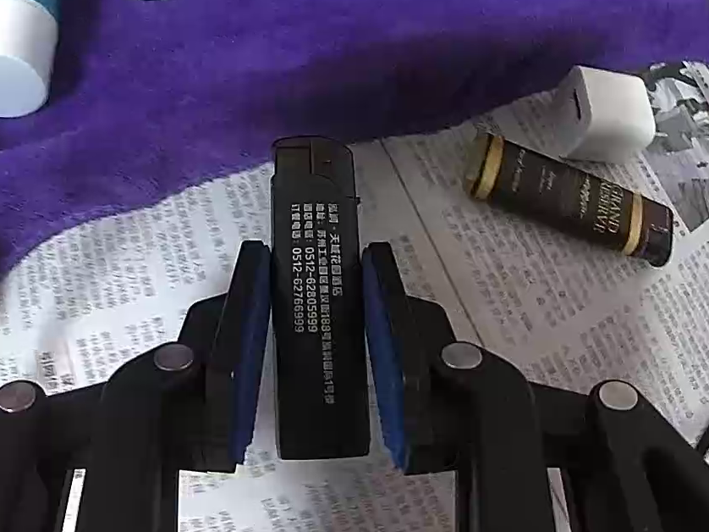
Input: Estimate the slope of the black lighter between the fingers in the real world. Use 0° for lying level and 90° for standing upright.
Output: 0°
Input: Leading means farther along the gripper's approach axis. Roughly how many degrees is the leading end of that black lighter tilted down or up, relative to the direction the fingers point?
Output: 44° up
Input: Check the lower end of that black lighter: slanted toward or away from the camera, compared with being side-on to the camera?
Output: toward
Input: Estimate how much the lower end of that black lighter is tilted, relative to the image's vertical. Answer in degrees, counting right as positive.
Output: 1
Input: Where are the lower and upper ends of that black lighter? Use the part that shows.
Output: x=321, y=459 and x=316, y=136
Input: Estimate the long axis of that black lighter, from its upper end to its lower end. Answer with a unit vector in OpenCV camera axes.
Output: [0.04, 0.97, -0.26]
